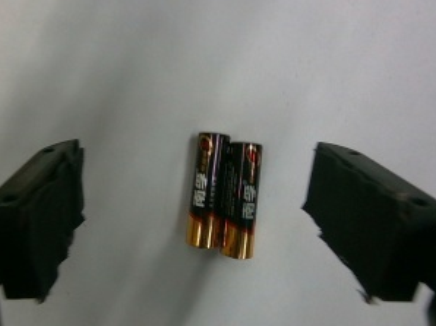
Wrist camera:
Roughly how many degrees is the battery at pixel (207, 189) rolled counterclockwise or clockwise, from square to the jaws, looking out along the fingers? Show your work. Ends: upper (211, 133); lower (202, 247)
Axis, lower to upper (right, down, forward): x=0.08, y=-1.00, z=-0.01
Fingers: x=-0.15, y=-0.34, z=0.93
Result: 5 degrees CW
